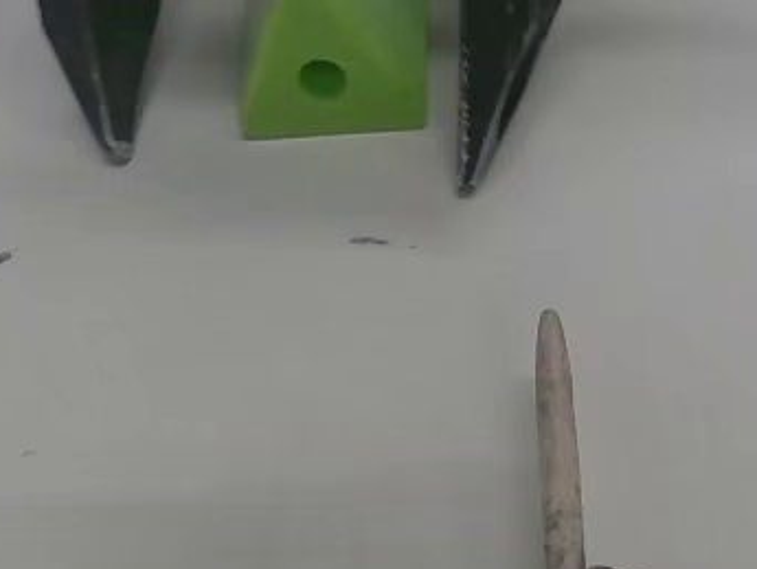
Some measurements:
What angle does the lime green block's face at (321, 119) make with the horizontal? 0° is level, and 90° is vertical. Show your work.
Normal (right, down, forward): x=-0.02, y=0.64, z=-0.77
Up: x=-0.12, y=-0.62, z=-0.78
Result: 78°.
